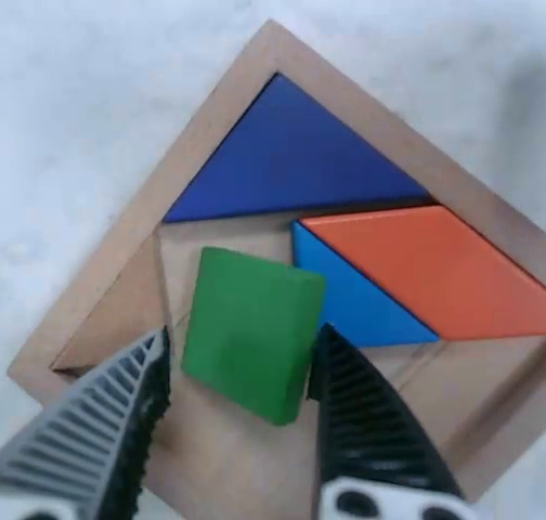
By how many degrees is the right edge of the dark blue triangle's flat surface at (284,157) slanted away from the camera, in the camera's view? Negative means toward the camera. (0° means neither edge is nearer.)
2
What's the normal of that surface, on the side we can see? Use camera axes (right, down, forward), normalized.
(0.02, 0.09, -1.00)
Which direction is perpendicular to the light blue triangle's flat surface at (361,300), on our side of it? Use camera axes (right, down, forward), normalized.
(0.01, 0.11, -0.99)
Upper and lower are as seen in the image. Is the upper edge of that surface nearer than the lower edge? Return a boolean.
True
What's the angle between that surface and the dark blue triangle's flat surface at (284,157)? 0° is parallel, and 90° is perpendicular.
2 degrees.
